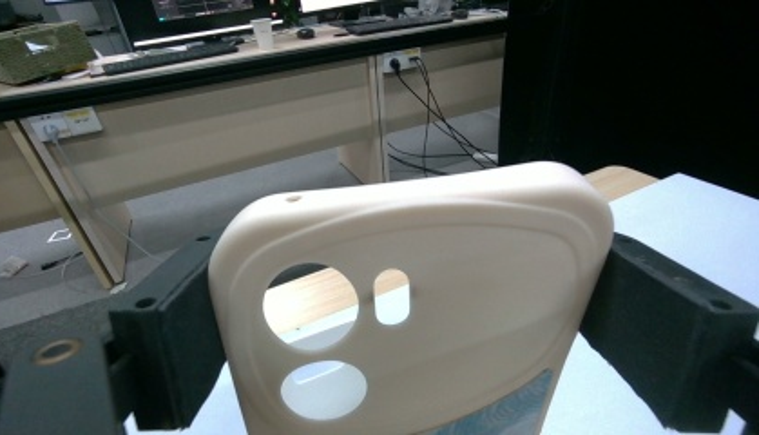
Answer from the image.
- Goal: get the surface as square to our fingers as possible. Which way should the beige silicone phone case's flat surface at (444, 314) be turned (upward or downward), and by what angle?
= turn it up by 6 degrees
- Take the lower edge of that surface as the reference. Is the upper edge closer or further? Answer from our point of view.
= closer
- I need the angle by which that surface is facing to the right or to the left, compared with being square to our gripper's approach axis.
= right by 7 degrees
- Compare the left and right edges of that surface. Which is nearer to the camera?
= left
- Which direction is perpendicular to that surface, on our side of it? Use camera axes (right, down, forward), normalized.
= x=0.14, y=0.39, z=-0.91
